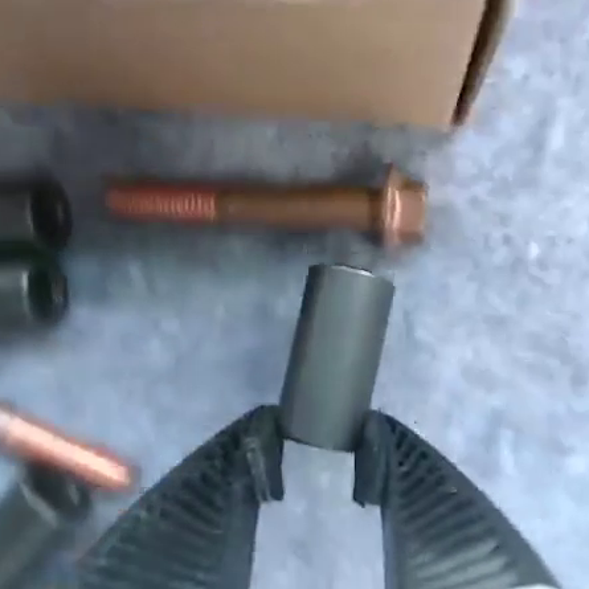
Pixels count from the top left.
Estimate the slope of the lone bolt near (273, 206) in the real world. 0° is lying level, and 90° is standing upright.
0 degrees

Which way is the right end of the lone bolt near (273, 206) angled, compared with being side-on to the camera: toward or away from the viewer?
toward the viewer

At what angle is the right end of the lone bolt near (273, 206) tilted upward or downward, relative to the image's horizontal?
3 degrees downward

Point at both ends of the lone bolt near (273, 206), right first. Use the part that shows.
(425, 214) and (105, 197)

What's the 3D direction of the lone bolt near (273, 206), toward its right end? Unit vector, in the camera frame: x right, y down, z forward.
[0.97, 0.06, -0.24]

